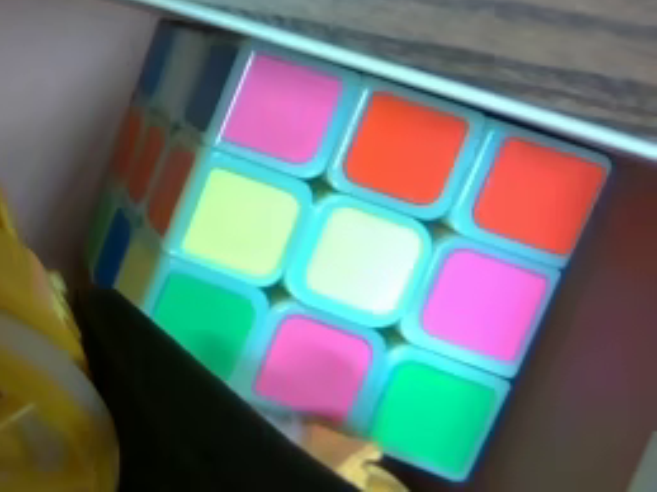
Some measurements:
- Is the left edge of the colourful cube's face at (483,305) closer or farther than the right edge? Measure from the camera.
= Closer.
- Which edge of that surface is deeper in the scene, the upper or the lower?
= The lower edge.
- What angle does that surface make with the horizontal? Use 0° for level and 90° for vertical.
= 0 deg.
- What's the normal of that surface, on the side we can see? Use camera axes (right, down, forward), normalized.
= [0.37, 0.29, -0.88]
